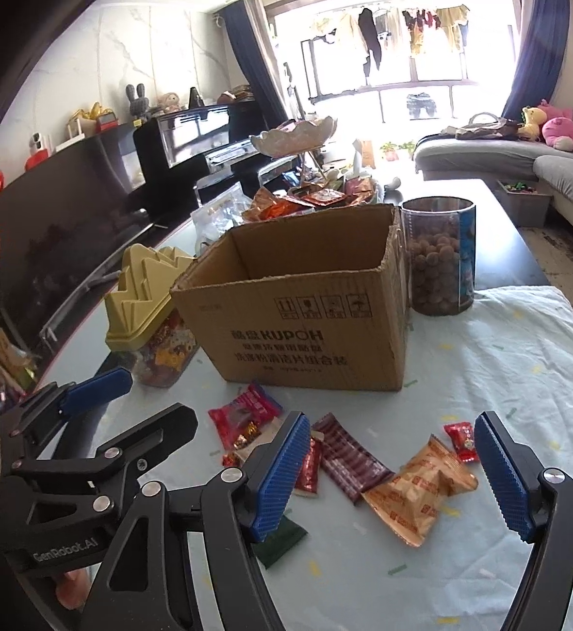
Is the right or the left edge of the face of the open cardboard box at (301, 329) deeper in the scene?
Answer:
the left edge
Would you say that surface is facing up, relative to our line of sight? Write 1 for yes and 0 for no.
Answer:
0
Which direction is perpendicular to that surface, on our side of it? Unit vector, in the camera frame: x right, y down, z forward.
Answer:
[-0.35, 0.67, -0.66]
